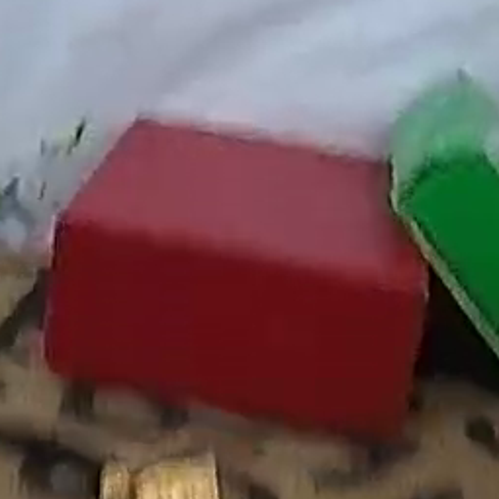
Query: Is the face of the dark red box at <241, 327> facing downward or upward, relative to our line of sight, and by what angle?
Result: downward by 18°
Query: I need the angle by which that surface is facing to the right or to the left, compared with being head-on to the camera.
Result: to the left by 9°
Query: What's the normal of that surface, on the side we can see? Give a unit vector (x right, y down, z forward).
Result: (-0.14, 0.26, -0.96)
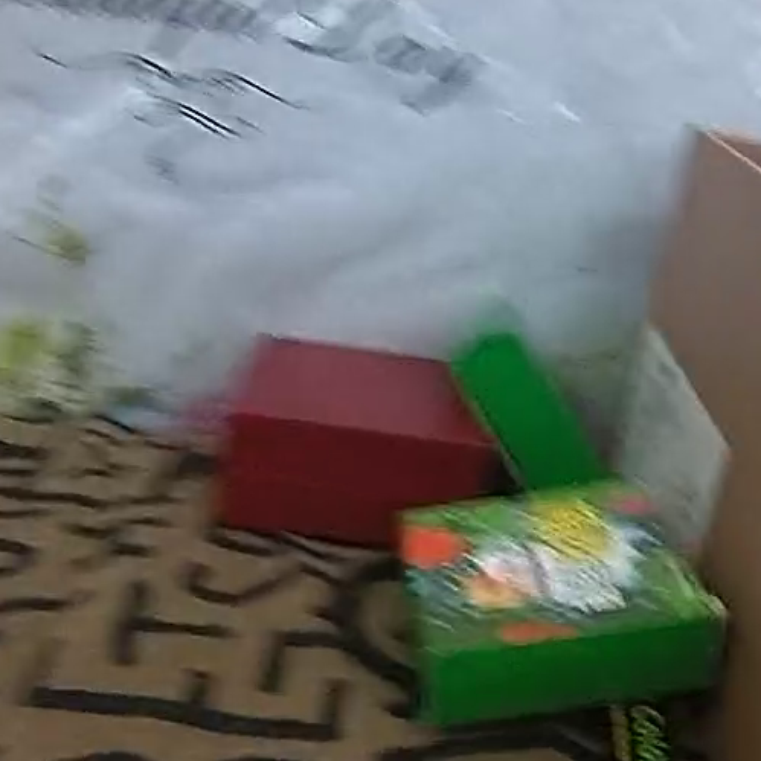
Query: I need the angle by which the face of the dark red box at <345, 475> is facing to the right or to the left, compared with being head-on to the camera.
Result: to the left by 3°
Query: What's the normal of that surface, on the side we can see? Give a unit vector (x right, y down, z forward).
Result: (-0.03, 0.25, -0.97)
